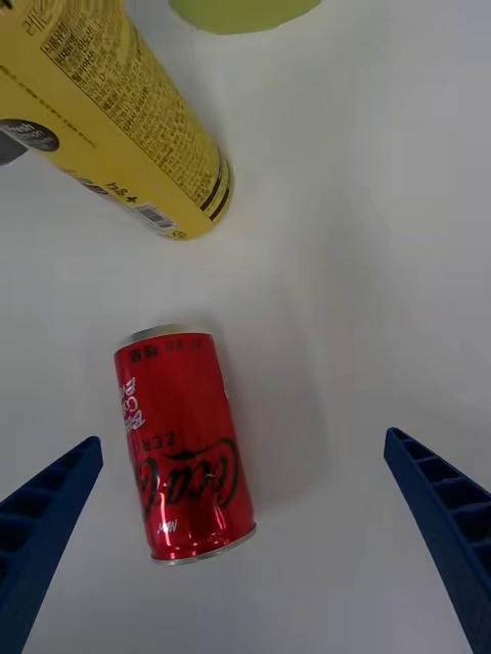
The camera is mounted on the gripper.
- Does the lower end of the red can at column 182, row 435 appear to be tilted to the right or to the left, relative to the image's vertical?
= right
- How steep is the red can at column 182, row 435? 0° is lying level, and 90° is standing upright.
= 2 degrees
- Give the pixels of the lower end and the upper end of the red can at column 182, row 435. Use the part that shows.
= column 202, row 558 and column 165, row 325
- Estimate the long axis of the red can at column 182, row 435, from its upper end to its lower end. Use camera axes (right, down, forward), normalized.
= [0.20, 0.95, -0.23]
